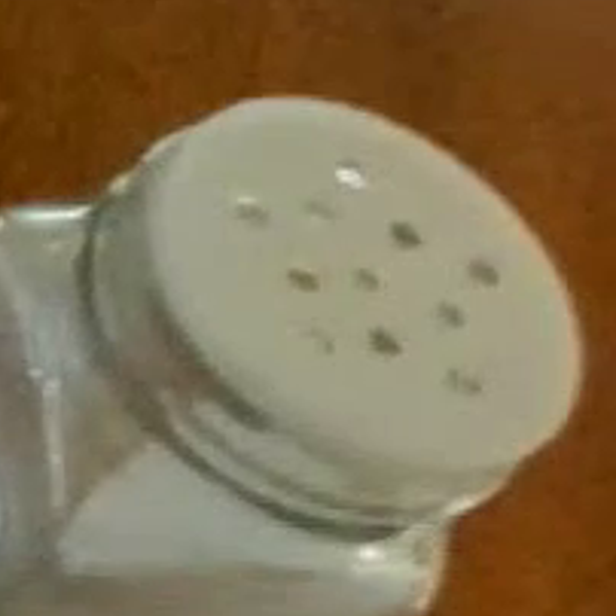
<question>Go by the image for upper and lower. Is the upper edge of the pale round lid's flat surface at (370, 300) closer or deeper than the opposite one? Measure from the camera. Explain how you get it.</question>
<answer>Normal (right, down, forward): [0.59, -0.48, -0.65]
Result: deeper</answer>
